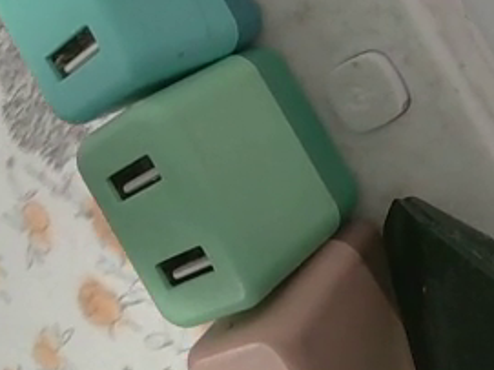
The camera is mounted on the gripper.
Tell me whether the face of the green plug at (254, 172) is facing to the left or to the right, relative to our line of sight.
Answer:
Right.
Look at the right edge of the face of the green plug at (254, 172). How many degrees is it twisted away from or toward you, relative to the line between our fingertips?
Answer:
Away by 37 deg.
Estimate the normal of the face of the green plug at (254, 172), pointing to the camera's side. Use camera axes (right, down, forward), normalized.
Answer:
x=0.66, y=-0.25, z=-0.71
